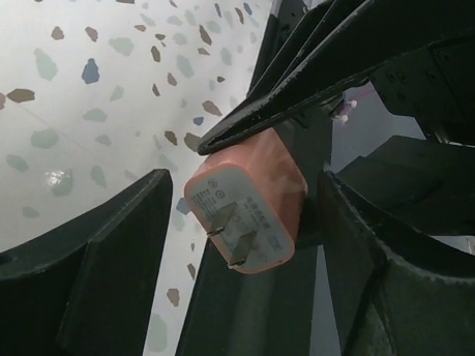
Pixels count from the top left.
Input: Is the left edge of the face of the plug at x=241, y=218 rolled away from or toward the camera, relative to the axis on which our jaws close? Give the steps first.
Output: Normal (right, down, forward): (-0.26, 0.47, -0.84)
Line between the fingertips: (1.00, 0.01, -0.05)
Result: away from the camera
